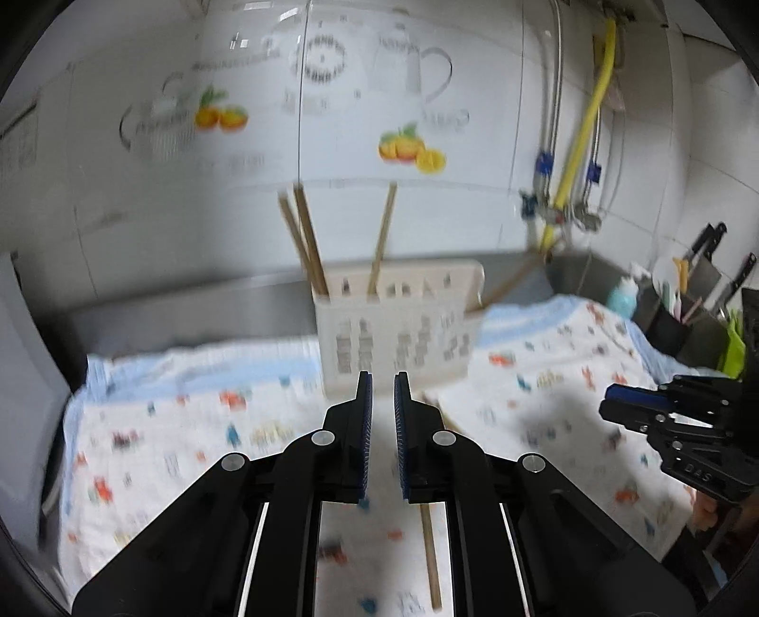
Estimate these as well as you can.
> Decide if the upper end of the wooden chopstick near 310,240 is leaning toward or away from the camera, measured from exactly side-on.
toward the camera
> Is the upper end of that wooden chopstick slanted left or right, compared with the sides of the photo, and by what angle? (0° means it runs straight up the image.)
left by 14°
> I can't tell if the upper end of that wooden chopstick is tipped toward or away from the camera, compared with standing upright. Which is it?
toward the camera
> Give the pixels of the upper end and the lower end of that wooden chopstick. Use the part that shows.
297,183 and 325,298
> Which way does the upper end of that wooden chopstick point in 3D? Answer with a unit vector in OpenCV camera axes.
x=-0.08, y=-0.72, z=-0.69
